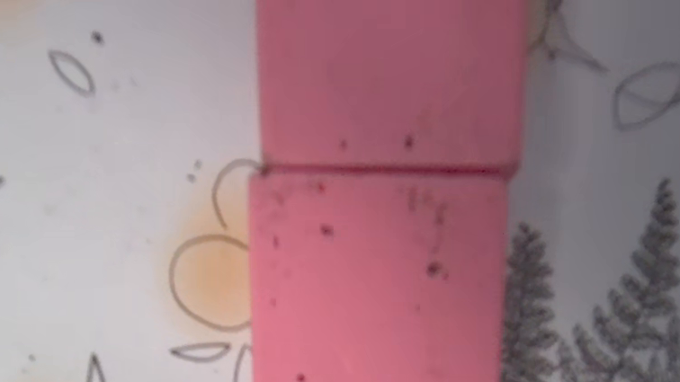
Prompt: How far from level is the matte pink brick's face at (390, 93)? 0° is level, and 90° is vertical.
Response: 3 degrees

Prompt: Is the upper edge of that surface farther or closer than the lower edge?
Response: farther

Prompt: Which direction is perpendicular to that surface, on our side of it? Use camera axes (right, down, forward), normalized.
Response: (0.01, -0.26, -0.97)

